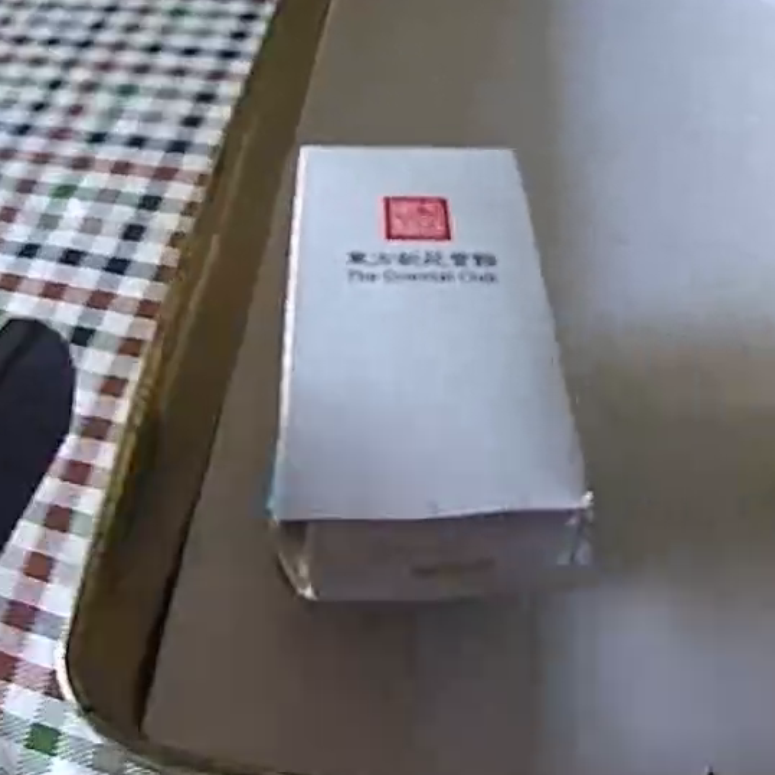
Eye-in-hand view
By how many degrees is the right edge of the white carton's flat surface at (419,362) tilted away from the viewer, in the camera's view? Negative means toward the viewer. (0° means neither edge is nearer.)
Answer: 5
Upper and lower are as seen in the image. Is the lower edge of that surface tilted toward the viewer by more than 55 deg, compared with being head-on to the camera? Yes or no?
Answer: no
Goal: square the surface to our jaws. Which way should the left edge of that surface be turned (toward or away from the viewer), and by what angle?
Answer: turn it away from the viewer by 4 deg
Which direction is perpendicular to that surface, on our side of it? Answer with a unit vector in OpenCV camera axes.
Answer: [0.05, -0.59, -0.81]
